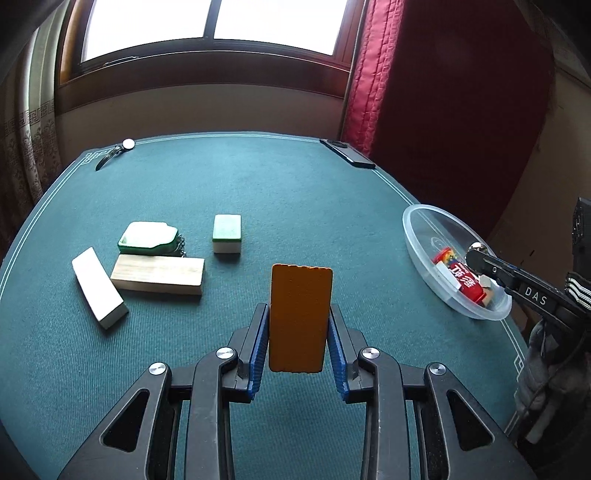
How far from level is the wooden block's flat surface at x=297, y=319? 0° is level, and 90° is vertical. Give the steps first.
Normal (right, down, forward): [0.01, -0.03, -1.00]
Up: [0.20, -0.73, -0.65]
Result: 48 degrees
